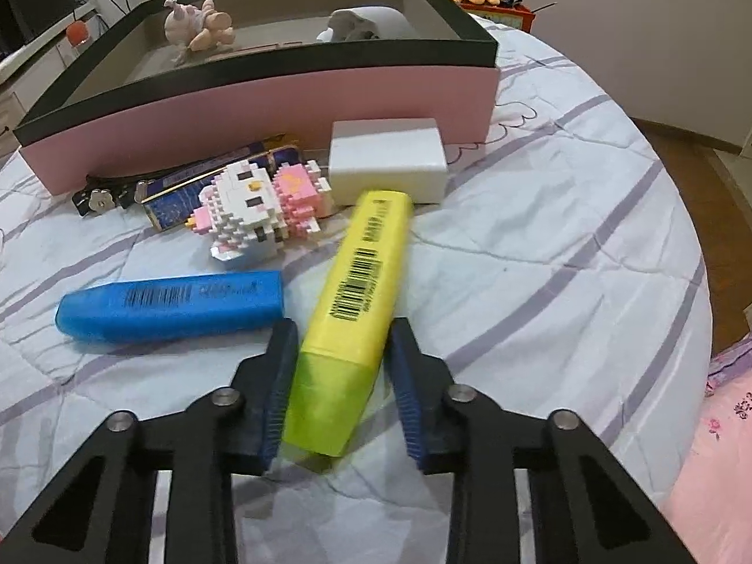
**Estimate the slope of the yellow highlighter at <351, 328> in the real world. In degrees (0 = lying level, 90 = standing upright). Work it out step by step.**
Ends: upper <391, 188>; lower <307, 465>
Axis, lower to upper (right, down, forward): [0.23, -0.84, 0.49]
Up: [0.01, -0.49, -0.87]
Result: 0 deg

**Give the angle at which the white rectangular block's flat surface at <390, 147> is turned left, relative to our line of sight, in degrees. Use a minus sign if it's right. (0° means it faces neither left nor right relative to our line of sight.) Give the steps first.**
Normal (right, down, forward): [-0.02, -0.48, -0.88]
Result: 0

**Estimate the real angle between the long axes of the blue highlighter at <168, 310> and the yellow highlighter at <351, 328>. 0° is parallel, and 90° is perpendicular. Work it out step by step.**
Ends: right <284, 295>; left <54, 321>
Axis, left to right (right, down, forward): [0.97, -0.16, 0.18]
Other ends: upper <391, 188>; lower <307, 465>
Other axis, lower to upper: [0.23, -0.84, 0.49]
Result: 63 deg

